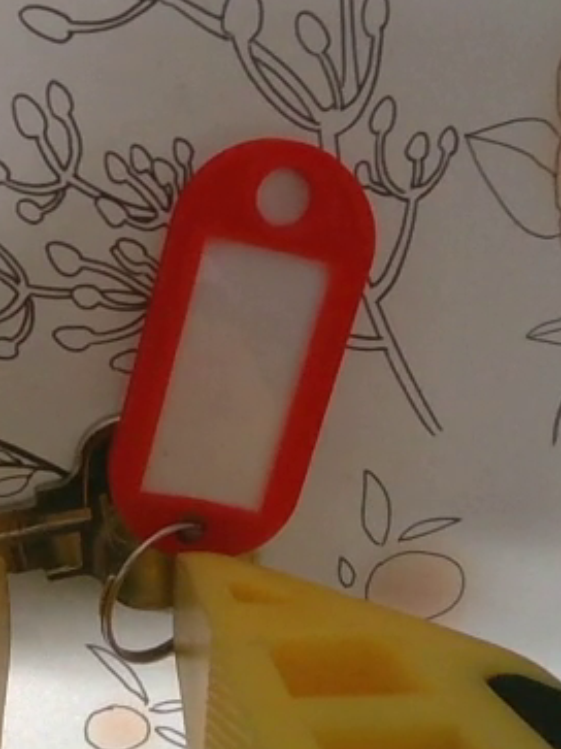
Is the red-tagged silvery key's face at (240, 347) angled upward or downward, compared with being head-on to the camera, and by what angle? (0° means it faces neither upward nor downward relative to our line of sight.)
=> Downward by 19 degrees
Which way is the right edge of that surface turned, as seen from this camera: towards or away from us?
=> Away from us
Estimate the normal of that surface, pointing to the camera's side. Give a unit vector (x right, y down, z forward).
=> x=0.28, y=0.34, z=-0.90
